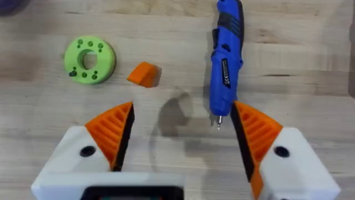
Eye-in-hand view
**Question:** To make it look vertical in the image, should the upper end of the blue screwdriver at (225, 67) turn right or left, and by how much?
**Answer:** turn it left by 6 degrees

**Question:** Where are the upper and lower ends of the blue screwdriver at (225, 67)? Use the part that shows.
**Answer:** (232, 0) and (218, 129)

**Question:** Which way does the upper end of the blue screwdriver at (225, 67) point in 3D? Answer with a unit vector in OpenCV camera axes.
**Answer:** (0.12, -0.99, 0.05)

